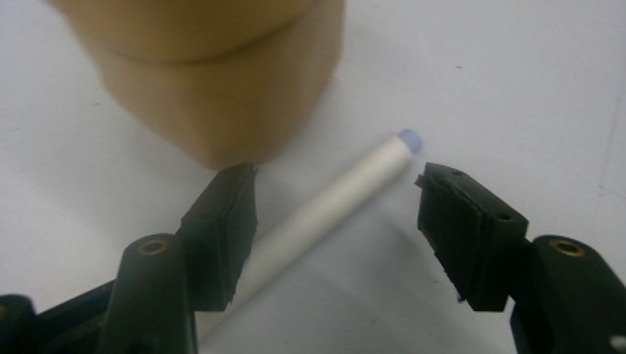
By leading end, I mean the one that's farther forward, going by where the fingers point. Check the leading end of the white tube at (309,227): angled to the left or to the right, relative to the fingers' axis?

right

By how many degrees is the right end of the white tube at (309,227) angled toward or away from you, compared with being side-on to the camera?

away by 15°

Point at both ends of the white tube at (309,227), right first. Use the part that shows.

(415,134) and (193,330)

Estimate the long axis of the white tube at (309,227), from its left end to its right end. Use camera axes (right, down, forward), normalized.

(0.73, -0.60, 0.32)

